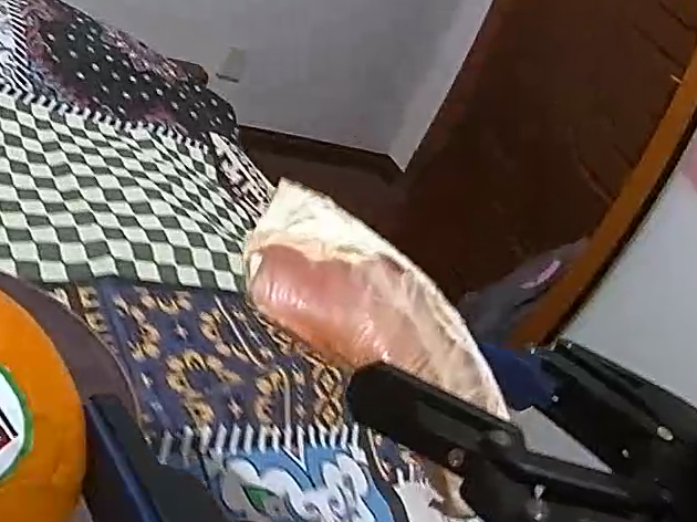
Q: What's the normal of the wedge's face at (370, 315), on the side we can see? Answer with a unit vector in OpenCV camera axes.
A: x=0.51, y=-0.36, z=-0.78
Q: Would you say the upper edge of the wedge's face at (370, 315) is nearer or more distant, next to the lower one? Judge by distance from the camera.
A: More distant
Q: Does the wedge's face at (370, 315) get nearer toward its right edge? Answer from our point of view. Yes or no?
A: No
